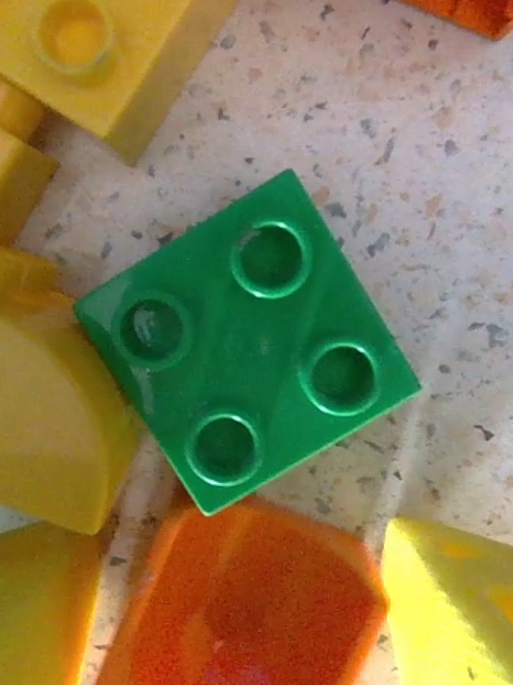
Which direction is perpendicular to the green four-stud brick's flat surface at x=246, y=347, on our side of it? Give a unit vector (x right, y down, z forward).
(0.01, 0.10, -1.00)
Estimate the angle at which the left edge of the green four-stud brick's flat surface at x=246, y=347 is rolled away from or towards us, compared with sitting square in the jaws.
away by 1°
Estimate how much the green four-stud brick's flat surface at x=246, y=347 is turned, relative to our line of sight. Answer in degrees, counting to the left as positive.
0
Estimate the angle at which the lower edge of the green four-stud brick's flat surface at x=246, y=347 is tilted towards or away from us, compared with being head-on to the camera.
away by 6°
